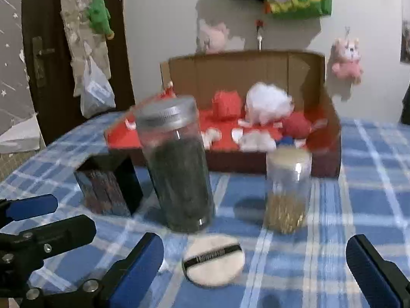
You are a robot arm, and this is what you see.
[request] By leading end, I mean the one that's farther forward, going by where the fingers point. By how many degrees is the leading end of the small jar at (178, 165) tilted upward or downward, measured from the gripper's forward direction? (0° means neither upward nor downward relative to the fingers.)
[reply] 73 degrees downward.
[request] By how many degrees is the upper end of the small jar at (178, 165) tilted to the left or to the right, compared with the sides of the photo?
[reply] 13 degrees to the left.
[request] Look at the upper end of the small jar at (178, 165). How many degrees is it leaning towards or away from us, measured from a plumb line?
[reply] 2 degrees away from us.
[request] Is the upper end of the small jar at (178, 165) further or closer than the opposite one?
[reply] Closer.
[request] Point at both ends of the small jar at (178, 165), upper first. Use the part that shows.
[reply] (165, 98) and (195, 232)
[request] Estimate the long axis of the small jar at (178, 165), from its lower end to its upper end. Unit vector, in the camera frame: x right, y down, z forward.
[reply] x=-0.14, y=-0.89, z=-0.44
